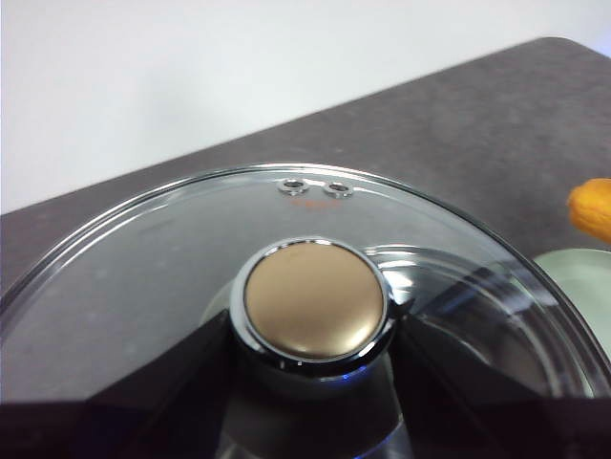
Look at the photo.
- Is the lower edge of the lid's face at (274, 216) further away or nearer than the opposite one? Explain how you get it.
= Normal (right, down, forward): (0.04, -0.64, -0.77)
Result: Nearer
